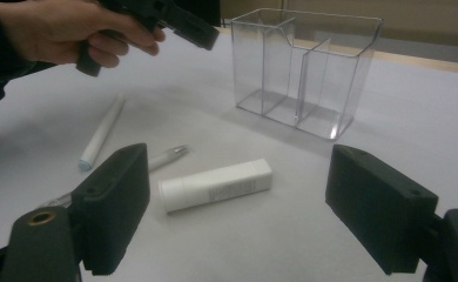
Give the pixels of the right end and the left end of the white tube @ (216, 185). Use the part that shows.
(271, 172) and (161, 198)
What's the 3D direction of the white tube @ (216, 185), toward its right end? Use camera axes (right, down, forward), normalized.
x=0.95, y=-0.19, z=0.25
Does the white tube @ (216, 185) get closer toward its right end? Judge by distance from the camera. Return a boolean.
False
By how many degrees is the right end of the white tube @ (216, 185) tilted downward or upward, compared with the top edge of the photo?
13 degrees up
